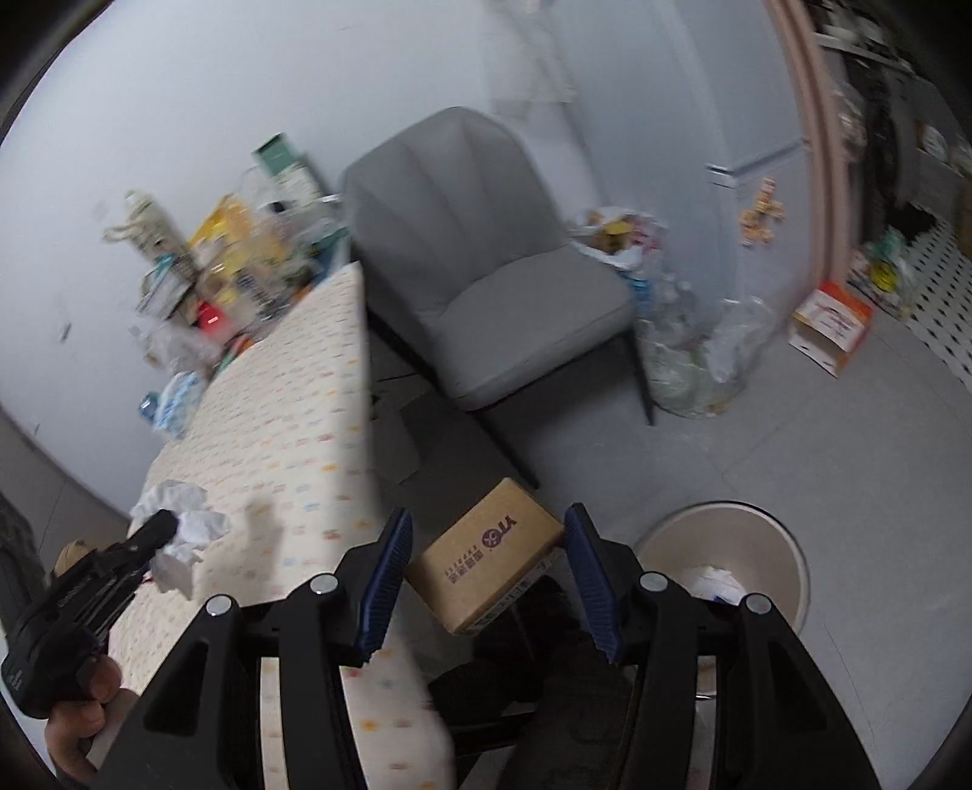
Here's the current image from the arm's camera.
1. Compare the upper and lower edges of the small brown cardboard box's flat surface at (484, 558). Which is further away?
upper
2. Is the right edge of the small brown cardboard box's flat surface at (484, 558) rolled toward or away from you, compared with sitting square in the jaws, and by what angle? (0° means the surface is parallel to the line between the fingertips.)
toward by 14°
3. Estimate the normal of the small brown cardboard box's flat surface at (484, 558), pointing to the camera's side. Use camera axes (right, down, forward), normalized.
[-0.23, -0.61, -0.75]
